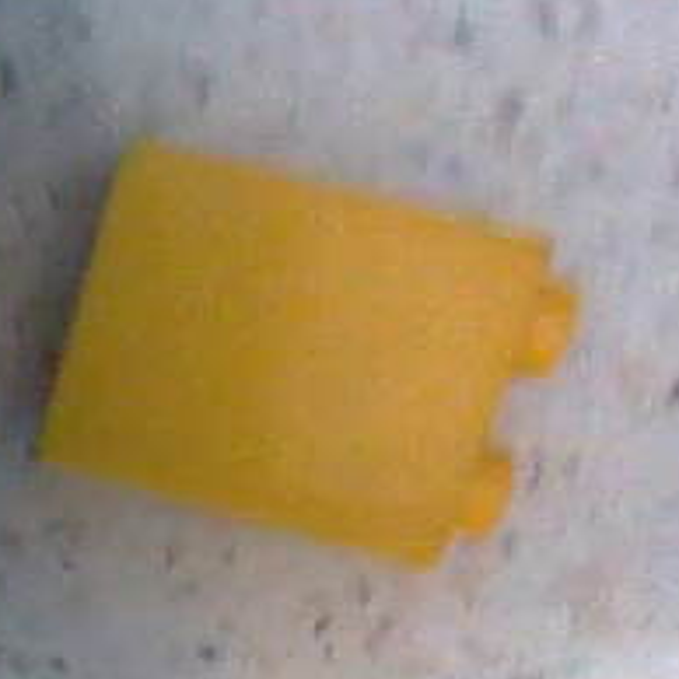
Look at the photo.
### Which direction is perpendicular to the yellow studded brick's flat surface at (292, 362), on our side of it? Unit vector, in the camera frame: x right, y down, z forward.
(0.13, 0.07, -0.99)

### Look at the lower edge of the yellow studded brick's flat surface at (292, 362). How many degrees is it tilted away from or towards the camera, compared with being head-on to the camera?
5 degrees away.

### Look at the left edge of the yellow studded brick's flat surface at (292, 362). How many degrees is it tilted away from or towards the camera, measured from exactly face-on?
6 degrees towards.

